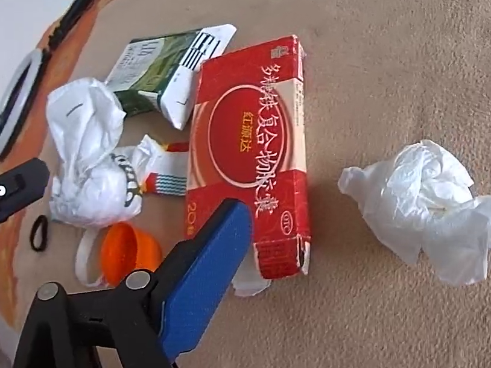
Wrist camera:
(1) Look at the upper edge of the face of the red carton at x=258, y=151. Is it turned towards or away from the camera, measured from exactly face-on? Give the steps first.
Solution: Normal (right, down, forward): [-0.51, -0.35, -0.79]
Result: Away
